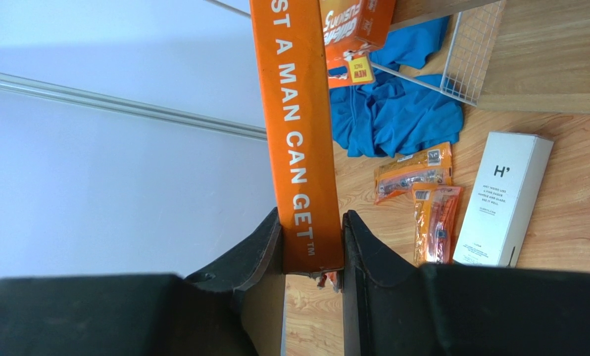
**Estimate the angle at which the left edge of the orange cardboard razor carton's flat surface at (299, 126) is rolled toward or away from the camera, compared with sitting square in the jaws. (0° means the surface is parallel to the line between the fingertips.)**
toward by 1 degree

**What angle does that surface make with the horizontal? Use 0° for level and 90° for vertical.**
64 degrees

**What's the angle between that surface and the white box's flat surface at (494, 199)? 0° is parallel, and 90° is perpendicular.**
64 degrees

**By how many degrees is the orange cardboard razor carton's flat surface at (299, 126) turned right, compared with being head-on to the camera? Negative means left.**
-2

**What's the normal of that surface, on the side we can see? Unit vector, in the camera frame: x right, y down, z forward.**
x=-0.05, y=0.13, z=-0.99

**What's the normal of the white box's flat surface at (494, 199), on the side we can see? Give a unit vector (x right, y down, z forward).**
x=-0.90, y=-0.15, z=-0.42

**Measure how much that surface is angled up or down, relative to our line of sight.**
up by 7 degrees

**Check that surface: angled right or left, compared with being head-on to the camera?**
left

